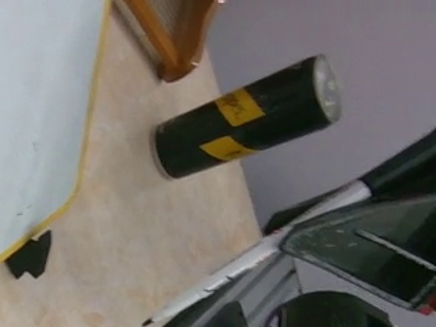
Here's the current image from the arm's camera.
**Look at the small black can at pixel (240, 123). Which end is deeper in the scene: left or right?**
Left.

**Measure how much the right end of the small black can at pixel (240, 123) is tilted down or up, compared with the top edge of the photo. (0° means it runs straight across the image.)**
Up by 21 degrees.

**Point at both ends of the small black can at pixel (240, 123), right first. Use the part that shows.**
(338, 86) and (155, 156)

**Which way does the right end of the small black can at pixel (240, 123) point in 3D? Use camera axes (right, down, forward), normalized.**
(0.89, -0.26, -0.38)

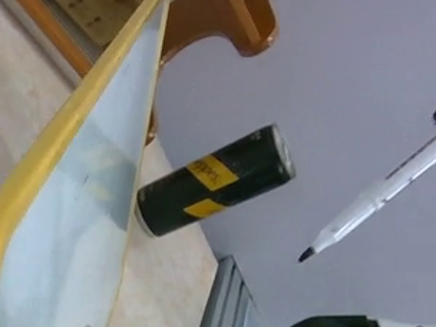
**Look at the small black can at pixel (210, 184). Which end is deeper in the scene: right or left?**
Left.

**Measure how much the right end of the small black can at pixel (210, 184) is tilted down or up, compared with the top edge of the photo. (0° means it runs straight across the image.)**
Up by 25 degrees.

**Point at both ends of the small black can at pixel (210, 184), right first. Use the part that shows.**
(287, 148) and (140, 217)

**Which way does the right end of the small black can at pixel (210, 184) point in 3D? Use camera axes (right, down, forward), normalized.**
(0.89, -0.41, -0.21)

